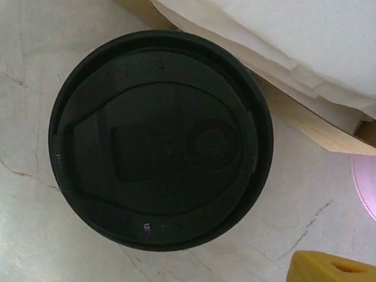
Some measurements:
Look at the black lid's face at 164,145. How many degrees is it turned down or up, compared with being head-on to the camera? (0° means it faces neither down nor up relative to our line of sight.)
8 deg down
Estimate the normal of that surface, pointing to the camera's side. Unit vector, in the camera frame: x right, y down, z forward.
[0.04, 0.13, -0.99]
